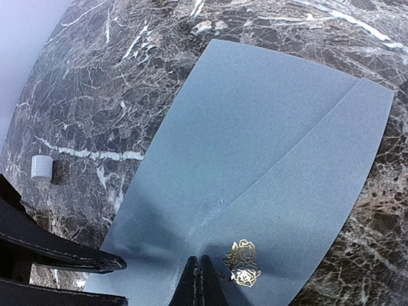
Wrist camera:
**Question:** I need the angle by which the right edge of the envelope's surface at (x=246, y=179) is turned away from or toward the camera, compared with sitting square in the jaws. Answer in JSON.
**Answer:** {"direction": "toward", "degrees": 28}

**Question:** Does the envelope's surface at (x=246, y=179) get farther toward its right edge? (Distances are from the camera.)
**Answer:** No.

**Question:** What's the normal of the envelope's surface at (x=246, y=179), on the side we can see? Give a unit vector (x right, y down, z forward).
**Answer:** [-0.46, -0.24, -0.85]

